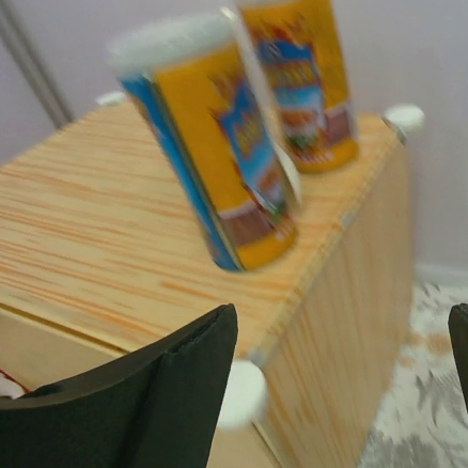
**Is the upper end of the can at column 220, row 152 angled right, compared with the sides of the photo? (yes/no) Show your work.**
Ends: upper column 165, row 20; lower column 266, row 263
Result: No

